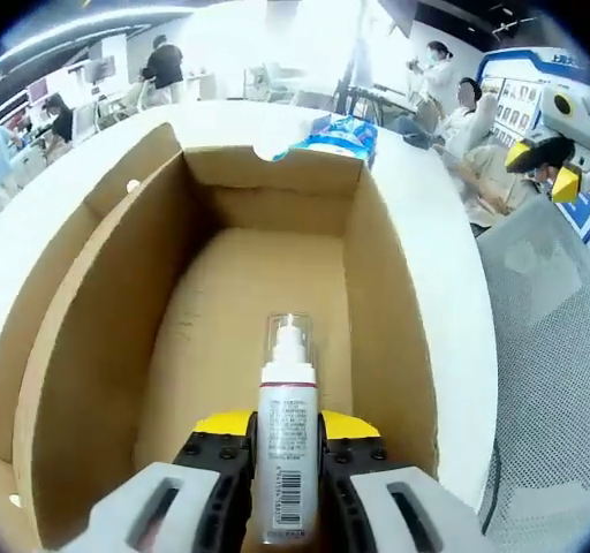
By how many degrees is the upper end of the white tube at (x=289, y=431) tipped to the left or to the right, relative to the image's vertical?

0 degrees.

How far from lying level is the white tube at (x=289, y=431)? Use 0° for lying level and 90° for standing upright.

11 degrees.

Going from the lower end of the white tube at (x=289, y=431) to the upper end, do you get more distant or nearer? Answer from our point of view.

More distant.

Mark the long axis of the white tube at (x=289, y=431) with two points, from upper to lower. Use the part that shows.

(x=288, y=315) and (x=290, y=544)

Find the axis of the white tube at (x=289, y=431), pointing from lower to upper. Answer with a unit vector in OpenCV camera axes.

(-0.02, -0.65, 0.76)

